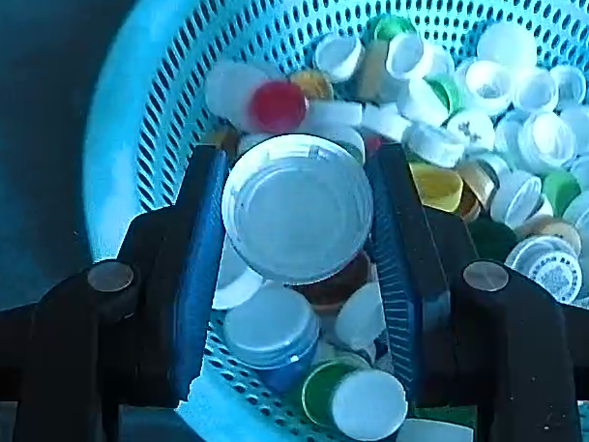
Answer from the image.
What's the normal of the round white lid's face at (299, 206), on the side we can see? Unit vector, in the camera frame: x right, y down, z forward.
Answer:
(-0.02, -0.20, -0.98)
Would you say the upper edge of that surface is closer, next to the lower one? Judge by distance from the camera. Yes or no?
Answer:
No.
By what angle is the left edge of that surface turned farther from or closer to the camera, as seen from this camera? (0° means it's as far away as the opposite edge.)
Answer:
1 degree farther.
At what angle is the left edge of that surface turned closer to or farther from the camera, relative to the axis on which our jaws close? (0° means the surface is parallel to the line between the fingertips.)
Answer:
3 degrees farther.
